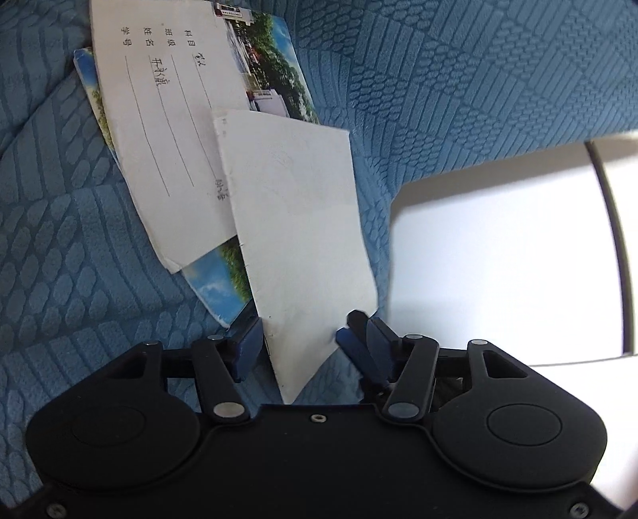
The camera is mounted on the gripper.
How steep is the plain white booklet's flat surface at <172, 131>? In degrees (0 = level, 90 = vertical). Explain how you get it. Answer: Normal (right, down, forward): x=0.81, y=-0.08, z=-0.58
Up: x=0.81, y=-0.08, z=-0.58
Result: 0 degrees
